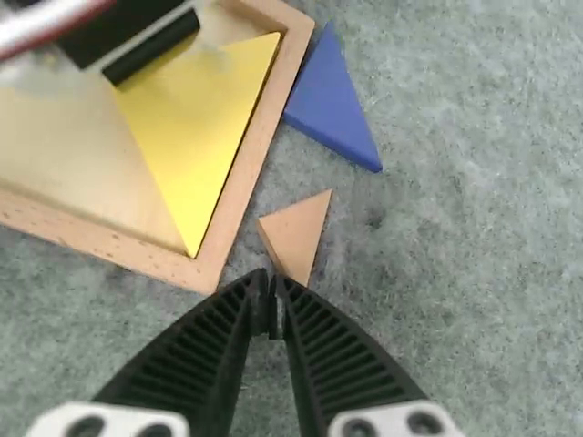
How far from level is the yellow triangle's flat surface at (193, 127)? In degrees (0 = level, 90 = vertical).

3 degrees

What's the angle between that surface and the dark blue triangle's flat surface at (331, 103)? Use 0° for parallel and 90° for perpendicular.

3 degrees

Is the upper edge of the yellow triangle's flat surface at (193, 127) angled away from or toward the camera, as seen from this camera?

away from the camera

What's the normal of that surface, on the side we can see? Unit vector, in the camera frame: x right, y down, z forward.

(0.31, -0.15, -0.94)

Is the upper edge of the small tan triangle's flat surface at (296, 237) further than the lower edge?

yes

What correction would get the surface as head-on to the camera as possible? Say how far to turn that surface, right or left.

turn it 21 degrees left

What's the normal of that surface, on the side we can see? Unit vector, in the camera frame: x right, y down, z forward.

(0.34, -0.18, -0.92)

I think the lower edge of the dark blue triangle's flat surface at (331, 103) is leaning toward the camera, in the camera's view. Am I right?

yes

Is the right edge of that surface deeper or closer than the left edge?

deeper

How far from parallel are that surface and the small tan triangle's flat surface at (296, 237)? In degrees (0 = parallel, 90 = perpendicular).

3 degrees

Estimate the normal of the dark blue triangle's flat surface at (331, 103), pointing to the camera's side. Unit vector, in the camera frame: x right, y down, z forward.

(0.29, -0.19, -0.94)

